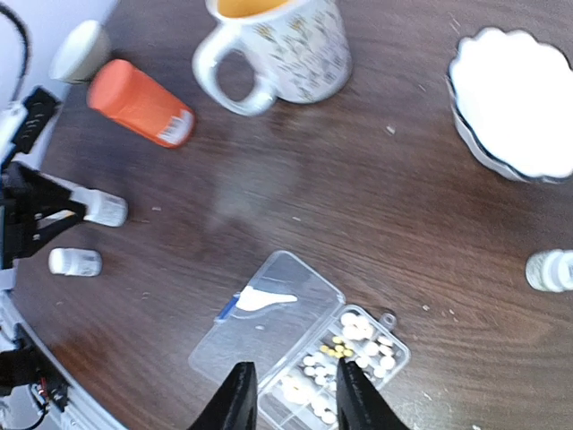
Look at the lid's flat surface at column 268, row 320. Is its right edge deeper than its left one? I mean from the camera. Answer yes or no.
No

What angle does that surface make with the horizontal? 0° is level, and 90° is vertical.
1°

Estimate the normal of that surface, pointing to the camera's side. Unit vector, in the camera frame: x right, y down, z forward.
[-0.30, -0.16, -0.94]

